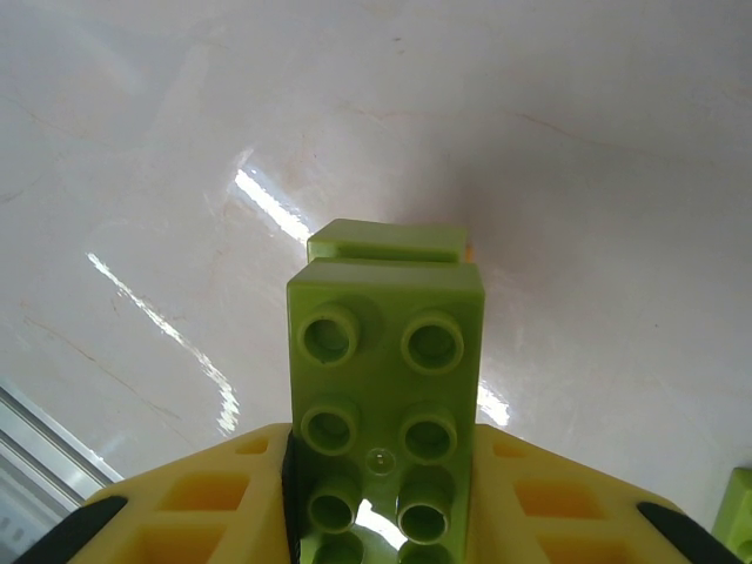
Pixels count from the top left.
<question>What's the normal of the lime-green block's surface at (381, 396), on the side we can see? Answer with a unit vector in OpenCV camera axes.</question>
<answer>[-0.12, 0.25, -0.96]</answer>
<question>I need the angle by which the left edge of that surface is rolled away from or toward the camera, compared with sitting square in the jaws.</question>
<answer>6° away</answer>
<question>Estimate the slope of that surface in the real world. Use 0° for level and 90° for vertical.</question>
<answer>11°</answer>
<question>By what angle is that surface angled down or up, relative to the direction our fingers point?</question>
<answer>12° up</answer>
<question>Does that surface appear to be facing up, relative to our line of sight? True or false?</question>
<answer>False</answer>
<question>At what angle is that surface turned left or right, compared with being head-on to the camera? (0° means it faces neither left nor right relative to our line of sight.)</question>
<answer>7° left</answer>
